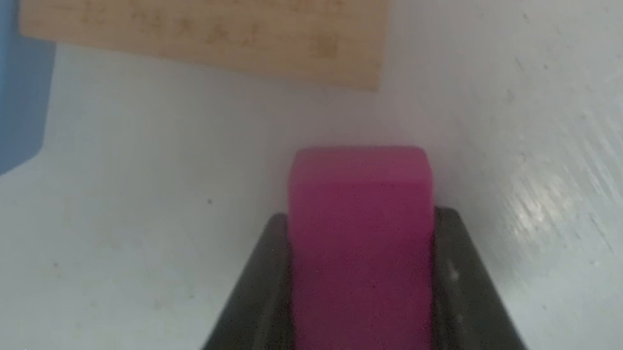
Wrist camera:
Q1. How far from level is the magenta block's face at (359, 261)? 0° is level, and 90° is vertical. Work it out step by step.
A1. Normal (right, down, forward): [-0.04, 0.38, -0.92]
Up: [-0.11, 0.48, -0.87]
Result: 8 deg

